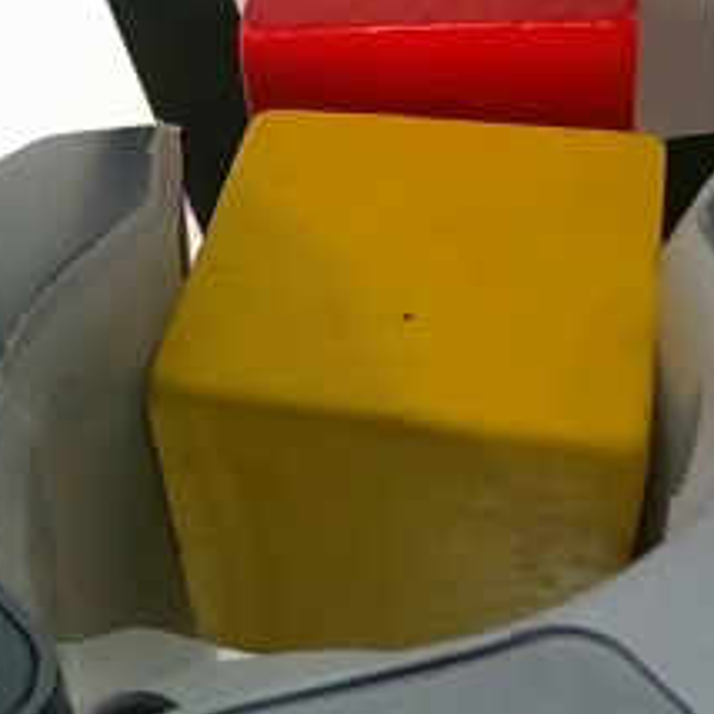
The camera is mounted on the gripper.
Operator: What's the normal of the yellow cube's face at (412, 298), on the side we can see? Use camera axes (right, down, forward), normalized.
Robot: x=-0.05, y=-0.62, z=-0.79
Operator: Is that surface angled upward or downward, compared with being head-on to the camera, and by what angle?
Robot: Up by 41°.
